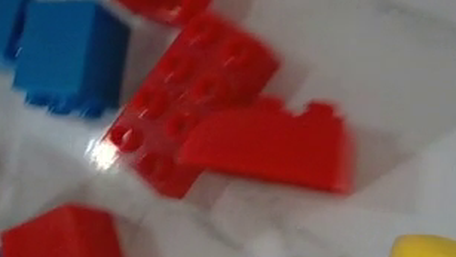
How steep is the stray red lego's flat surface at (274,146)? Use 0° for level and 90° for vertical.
1°
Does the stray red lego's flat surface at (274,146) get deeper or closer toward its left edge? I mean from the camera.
deeper
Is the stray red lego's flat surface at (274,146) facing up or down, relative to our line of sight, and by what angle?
9° up
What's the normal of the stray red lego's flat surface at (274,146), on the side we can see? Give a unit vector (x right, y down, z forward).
x=-0.27, y=-0.18, z=-0.95
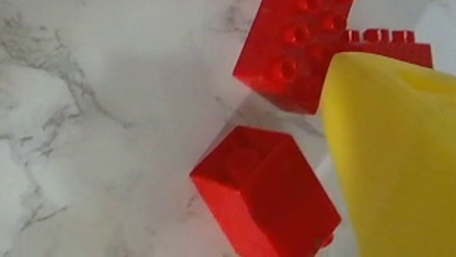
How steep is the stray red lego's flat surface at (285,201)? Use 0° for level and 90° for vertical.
1°
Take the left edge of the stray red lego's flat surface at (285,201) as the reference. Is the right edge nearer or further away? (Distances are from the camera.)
further away
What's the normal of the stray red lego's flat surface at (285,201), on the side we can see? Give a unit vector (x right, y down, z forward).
x=0.60, y=0.06, z=-0.80
